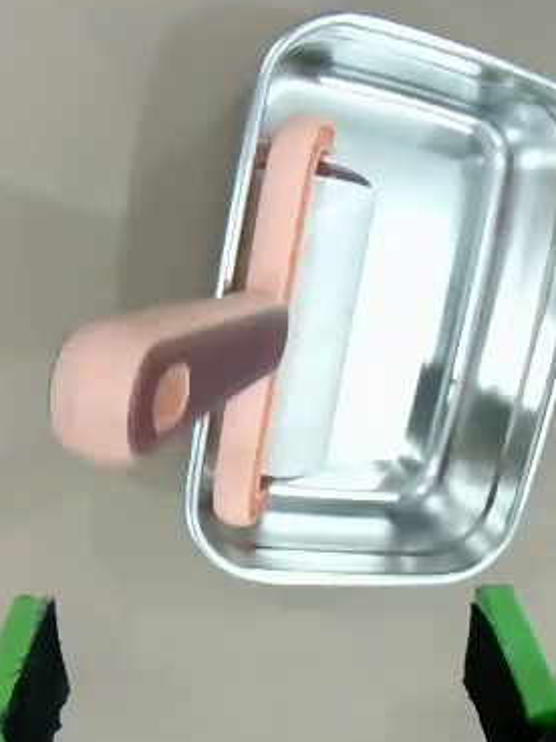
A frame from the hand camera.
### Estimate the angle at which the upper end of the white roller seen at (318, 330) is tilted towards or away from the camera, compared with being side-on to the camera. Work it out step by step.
Ends: upper (344, 179); lower (290, 480)
Axis, lower to upper (right, down, forward): (0.17, -0.97, -0.18)
Result: 7 degrees towards the camera

